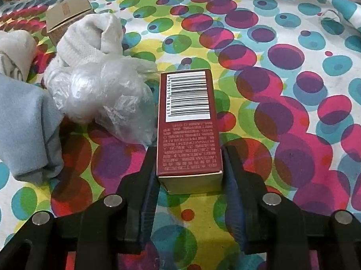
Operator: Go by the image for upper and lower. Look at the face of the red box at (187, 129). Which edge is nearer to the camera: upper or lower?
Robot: Lower.
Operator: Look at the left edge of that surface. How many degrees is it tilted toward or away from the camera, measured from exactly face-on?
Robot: Away by 6 degrees.
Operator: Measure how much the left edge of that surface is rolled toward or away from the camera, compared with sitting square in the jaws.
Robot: Away by 5 degrees.
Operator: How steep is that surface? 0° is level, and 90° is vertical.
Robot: 3 degrees.
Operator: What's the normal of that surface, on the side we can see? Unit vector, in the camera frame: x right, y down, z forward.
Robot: x=-0.12, y=-0.48, z=-0.87
